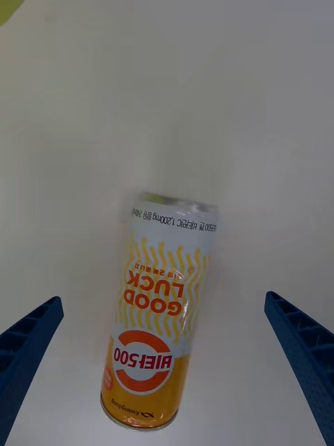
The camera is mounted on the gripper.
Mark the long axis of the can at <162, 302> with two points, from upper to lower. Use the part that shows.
<183, 199> and <136, 429>
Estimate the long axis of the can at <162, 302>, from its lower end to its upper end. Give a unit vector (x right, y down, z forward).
(0.20, -0.98, -0.09)
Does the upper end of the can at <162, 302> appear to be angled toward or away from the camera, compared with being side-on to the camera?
toward the camera
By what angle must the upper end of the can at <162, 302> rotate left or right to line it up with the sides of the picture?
turn it left by 12°
